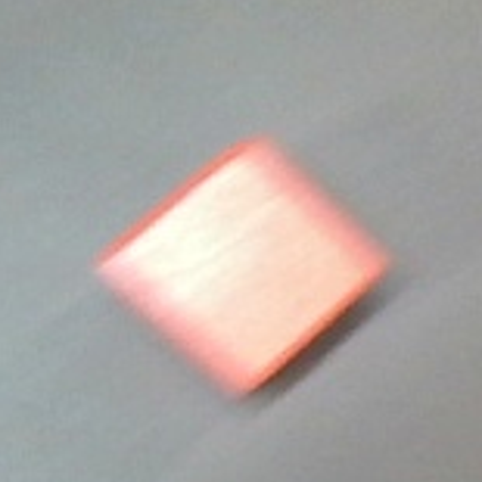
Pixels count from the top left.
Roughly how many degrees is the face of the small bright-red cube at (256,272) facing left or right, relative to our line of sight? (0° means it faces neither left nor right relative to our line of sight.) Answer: 2° left
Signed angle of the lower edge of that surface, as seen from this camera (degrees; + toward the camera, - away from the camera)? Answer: 4
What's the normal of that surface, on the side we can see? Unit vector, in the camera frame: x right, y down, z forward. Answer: [-0.05, -0.09, -0.99]
